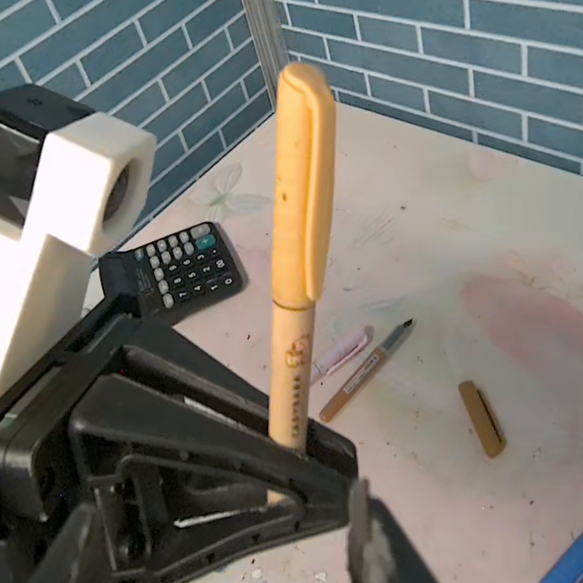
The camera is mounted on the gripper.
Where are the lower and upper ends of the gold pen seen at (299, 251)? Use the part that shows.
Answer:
(284, 448) and (313, 65)
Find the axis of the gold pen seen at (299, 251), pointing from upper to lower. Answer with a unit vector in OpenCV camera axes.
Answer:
[-0.08, 0.84, 0.54]
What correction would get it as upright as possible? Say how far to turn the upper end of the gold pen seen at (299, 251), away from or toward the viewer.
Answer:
Turn it 13 degrees toward the viewer.
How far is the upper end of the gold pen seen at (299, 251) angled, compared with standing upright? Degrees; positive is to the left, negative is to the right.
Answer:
-21
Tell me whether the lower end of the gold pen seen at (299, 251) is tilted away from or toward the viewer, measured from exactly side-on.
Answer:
Away.
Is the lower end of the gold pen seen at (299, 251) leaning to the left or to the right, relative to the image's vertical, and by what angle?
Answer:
4 degrees left.
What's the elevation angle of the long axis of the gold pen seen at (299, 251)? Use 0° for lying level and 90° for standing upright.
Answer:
66 degrees.
